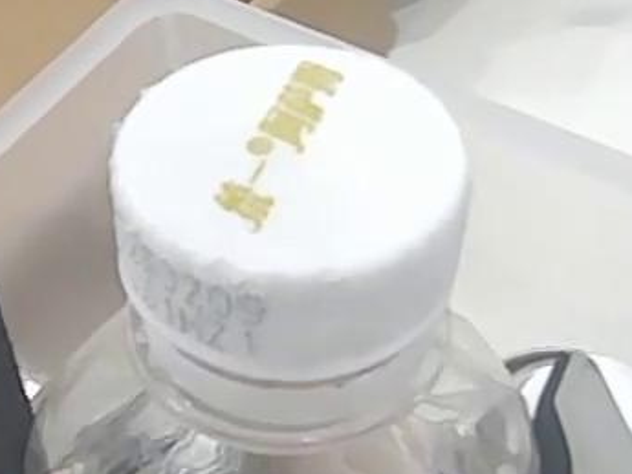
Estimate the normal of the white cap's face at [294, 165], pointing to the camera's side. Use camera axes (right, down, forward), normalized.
(0.05, -0.64, -0.76)
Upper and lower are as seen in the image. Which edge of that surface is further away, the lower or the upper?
Upper
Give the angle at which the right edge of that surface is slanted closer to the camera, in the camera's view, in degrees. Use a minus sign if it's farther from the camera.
-2
